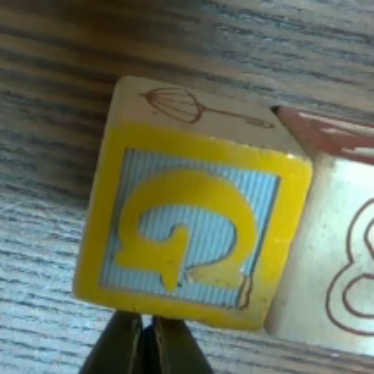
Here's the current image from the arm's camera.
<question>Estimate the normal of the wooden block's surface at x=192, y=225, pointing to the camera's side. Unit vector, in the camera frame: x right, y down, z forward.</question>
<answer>x=0.08, y=0.35, z=-0.93</answer>
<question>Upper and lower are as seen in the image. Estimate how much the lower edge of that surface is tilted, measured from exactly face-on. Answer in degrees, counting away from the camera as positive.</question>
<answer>24</answer>
